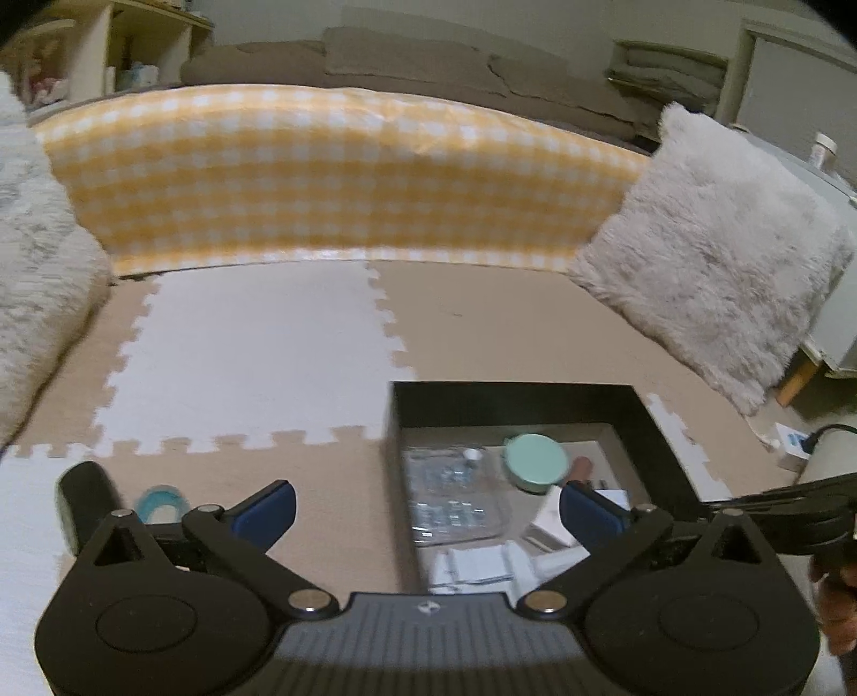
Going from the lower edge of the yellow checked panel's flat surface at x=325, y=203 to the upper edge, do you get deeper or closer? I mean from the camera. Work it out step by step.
Normal (right, down, forward): (0.20, 0.80, -0.57)
Result: Closer
